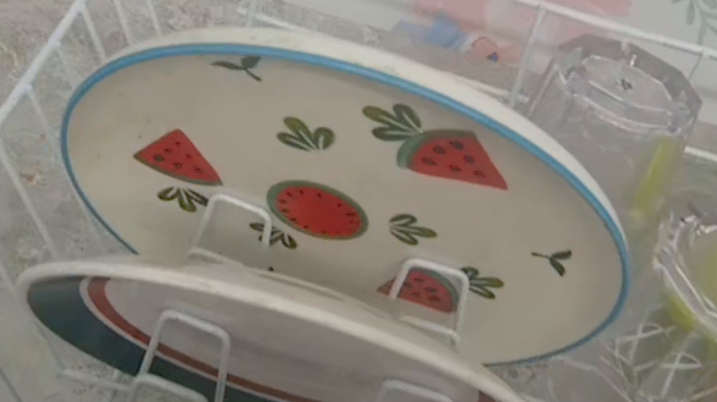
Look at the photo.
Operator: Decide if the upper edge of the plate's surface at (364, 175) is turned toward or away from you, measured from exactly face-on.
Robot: Toward me.
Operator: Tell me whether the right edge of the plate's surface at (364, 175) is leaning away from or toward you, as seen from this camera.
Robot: Toward me.
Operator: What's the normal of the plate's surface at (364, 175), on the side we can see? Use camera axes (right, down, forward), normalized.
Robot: (-0.19, 0.76, -0.62)
